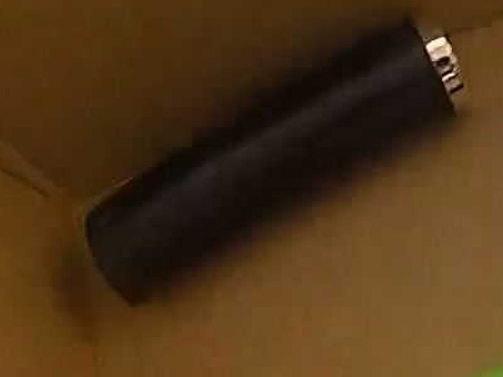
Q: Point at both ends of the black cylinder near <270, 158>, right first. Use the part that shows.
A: <454, 52> and <96, 277>
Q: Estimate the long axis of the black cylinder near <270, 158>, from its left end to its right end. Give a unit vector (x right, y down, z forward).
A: (0.85, -0.50, -0.20)
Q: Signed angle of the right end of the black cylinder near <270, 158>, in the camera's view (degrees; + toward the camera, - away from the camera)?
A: 10
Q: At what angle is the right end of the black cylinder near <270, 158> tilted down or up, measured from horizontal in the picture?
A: 32 degrees up.
